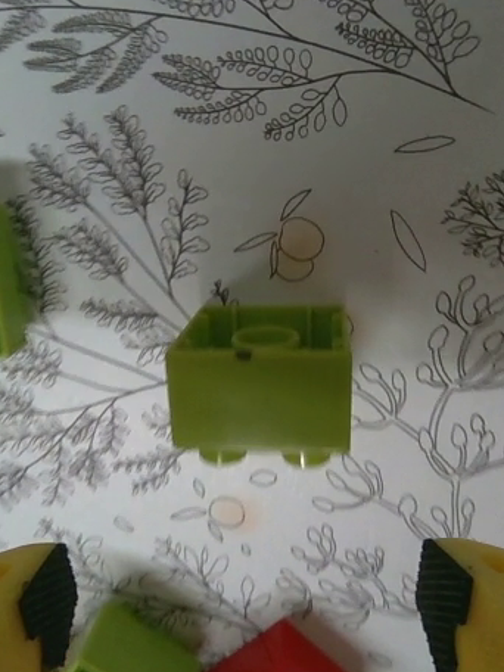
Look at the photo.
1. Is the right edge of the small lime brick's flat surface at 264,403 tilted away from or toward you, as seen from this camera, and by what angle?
6 degrees toward
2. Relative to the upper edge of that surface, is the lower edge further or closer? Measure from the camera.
further
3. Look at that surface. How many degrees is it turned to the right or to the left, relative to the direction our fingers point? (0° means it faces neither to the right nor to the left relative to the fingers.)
8 degrees left
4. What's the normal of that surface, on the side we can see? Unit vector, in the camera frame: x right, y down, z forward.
x=-0.12, y=0.31, z=-0.94
